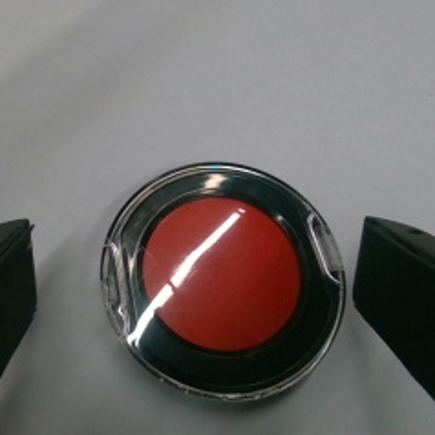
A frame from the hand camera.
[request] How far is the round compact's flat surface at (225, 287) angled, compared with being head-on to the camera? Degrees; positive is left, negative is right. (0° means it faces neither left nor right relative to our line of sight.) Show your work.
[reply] Normal (right, down, forward): [0.17, -0.36, -0.92]
Result: -11
